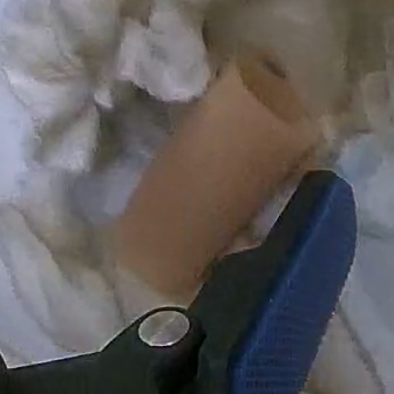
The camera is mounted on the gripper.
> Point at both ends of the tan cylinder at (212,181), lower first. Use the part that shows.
(136,281) and (291,83)
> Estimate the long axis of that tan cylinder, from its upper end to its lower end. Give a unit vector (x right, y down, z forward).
x=-0.52, y=0.64, z=0.56
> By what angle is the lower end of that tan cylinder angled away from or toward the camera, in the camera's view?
away by 33 deg
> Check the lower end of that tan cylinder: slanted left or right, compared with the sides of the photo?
left
